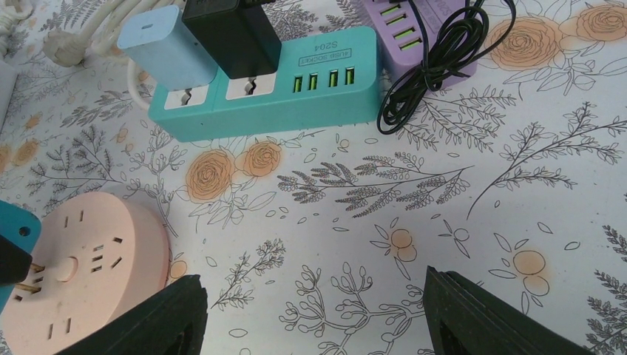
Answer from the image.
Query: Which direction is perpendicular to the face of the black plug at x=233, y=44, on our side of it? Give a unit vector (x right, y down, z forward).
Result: (-0.07, 0.92, -0.38)
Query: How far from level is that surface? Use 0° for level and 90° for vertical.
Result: 90°.
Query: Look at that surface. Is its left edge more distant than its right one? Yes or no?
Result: Yes.
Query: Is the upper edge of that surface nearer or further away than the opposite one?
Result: Nearer.
